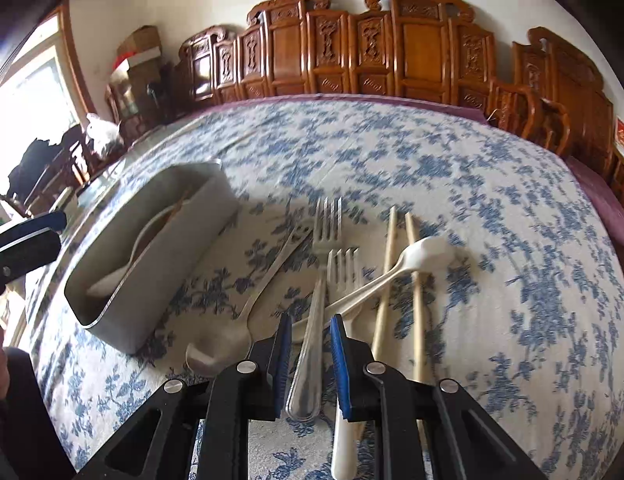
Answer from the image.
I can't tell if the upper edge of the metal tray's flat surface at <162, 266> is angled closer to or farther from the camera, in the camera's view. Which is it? closer
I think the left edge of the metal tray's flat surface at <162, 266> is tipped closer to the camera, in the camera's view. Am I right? yep
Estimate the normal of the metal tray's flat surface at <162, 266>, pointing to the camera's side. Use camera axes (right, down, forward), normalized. (0.93, 0.19, -0.32)
